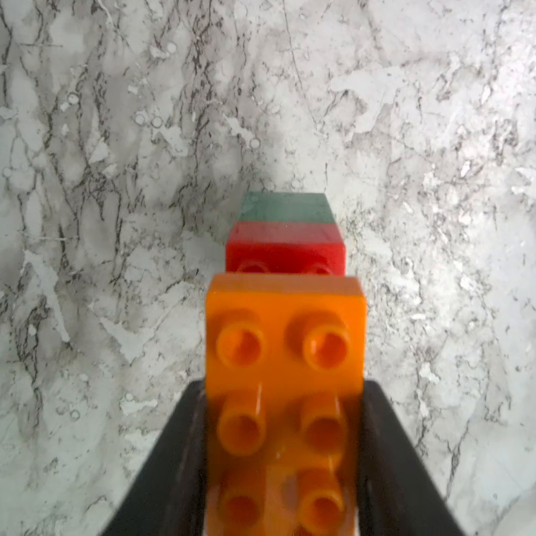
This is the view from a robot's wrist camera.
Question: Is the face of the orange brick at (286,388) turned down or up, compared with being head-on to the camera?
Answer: Down.

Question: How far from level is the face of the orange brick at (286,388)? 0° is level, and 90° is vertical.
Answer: 7 degrees.

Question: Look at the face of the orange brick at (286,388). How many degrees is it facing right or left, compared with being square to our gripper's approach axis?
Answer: 1 degree left.

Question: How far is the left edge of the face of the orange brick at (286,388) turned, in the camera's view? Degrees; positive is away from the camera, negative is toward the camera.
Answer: 0

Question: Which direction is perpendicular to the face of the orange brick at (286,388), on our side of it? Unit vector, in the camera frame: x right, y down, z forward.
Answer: x=-0.04, y=0.27, z=-0.96

